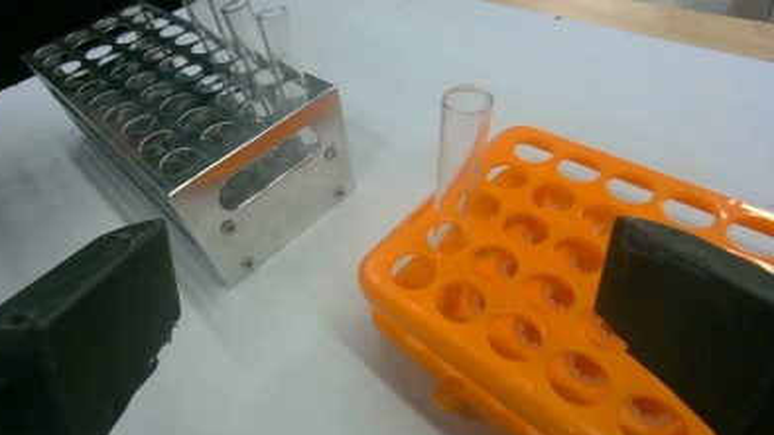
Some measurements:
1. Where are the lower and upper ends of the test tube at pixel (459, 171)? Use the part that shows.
(446, 252) and (473, 85)
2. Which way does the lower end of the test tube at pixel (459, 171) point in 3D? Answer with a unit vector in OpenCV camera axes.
x=0.03, y=0.61, z=0.79
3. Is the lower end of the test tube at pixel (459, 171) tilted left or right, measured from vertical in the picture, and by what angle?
Left by 9 degrees
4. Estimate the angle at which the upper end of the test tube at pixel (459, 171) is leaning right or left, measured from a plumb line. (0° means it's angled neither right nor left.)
Right by 4 degrees
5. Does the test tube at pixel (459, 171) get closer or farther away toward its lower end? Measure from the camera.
Farther away
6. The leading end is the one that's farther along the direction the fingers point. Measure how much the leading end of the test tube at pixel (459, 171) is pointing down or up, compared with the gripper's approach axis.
Down by 52 degrees
